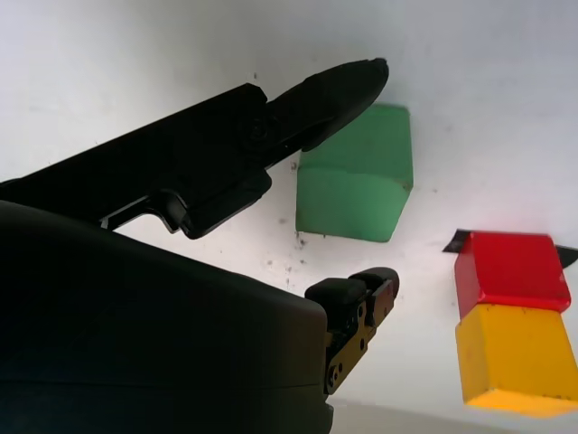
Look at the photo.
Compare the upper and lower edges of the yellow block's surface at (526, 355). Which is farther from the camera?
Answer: Upper.
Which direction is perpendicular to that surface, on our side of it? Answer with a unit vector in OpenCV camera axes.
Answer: [-0.10, -0.60, -0.79]
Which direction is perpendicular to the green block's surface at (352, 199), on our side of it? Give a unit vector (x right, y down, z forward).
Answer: [-0.15, 0.74, -0.65]
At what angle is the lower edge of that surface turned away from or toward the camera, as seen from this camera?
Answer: 45 degrees away.
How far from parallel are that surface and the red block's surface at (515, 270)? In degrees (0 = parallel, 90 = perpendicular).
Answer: 86 degrees.
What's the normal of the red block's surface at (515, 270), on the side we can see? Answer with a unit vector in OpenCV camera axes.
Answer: [-0.15, -0.61, -0.77]
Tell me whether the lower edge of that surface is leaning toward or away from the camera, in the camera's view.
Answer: Toward.
